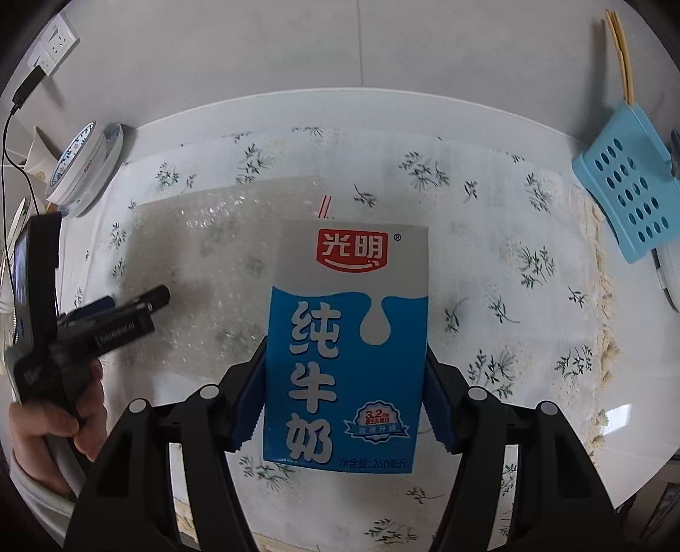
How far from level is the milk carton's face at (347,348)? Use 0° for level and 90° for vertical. 4°
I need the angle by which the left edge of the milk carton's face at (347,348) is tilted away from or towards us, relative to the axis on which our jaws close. away by 2°
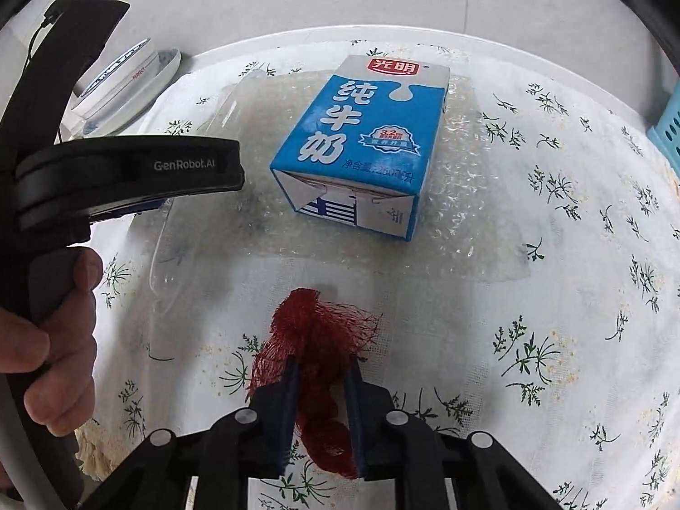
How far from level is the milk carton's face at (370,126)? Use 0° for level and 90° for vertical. 2°
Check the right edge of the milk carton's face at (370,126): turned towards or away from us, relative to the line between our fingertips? towards
